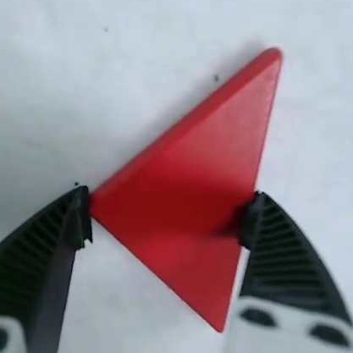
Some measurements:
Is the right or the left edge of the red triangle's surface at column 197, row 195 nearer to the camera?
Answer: Left
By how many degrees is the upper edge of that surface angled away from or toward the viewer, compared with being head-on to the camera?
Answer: Toward by 31 degrees
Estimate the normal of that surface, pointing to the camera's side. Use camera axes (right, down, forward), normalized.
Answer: [0.18, 0.46, -0.87]
